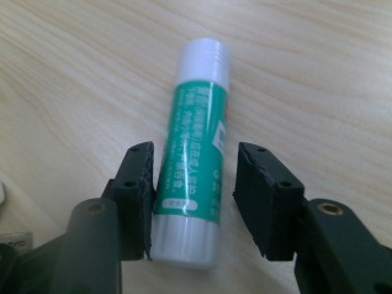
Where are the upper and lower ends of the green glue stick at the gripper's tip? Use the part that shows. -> column 207, row 38 and column 182, row 265
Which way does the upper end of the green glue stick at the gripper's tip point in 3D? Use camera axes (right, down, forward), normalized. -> (0.10, -0.92, 0.38)
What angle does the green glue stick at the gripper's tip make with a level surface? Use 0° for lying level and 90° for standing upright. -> 5 degrees
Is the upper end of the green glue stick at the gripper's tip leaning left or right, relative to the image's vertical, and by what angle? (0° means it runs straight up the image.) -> right by 6 degrees
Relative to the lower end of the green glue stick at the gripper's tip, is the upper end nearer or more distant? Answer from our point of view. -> more distant
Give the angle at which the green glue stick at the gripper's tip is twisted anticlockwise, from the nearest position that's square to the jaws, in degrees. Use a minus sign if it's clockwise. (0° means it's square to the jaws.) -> -10
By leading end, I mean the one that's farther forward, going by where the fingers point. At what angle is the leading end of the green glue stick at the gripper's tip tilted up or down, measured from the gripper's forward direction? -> up by 51 degrees
